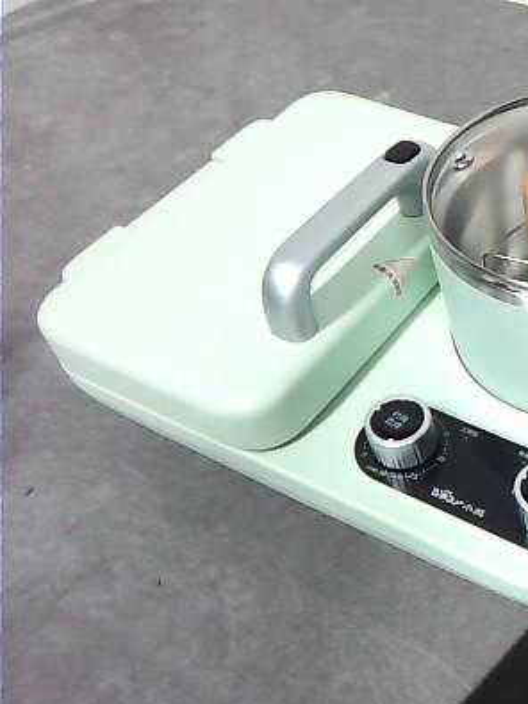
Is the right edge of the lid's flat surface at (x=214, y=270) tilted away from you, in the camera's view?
no
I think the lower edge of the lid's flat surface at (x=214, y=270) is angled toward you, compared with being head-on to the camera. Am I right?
yes
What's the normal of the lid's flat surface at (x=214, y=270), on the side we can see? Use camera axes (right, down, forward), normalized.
[-0.31, -0.66, -0.69]
